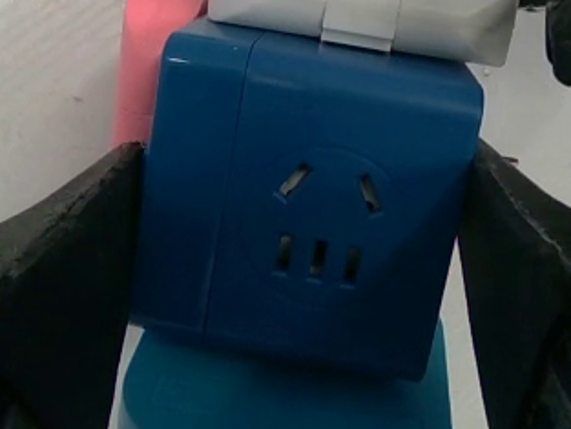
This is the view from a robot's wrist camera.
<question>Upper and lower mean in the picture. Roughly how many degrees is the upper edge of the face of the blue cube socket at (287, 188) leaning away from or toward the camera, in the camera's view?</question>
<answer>Toward the camera by 20°</answer>
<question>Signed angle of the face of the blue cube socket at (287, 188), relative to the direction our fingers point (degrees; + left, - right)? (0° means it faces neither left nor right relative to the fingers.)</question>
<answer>3</answer>
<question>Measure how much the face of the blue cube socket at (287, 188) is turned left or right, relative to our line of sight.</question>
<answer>Left by 6°</answer>
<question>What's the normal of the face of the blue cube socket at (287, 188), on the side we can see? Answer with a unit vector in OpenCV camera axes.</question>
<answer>x=-0.10, y=0.37, z=-0.92</answer>
